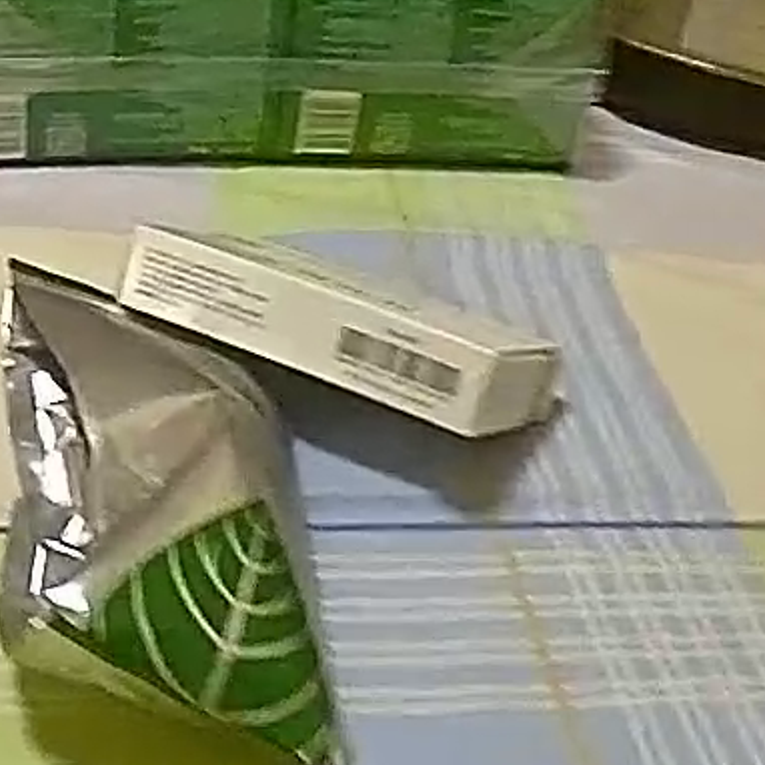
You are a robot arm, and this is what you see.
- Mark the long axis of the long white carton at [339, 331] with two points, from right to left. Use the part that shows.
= [553, 410] and [124, 258]
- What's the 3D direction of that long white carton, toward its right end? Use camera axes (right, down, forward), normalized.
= x=0.89, y=0.33, z=-0.30
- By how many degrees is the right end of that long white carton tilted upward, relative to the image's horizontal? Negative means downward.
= -19
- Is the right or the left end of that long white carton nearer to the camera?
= right
